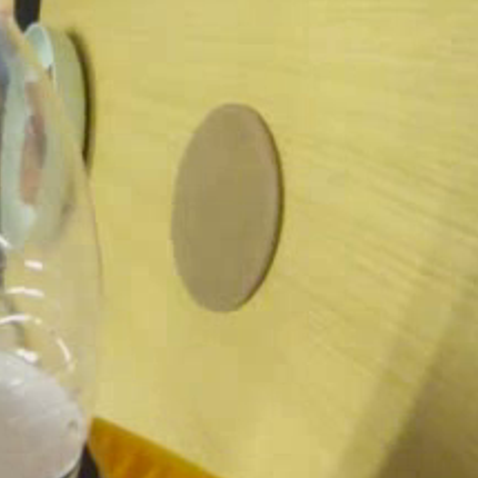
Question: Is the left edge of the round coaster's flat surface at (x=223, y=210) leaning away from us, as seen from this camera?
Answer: yes

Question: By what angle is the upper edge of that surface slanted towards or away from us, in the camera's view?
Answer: away from us by 4 deg

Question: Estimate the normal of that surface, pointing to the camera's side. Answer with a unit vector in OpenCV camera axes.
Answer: [-0.85, -0.02, -0.52]

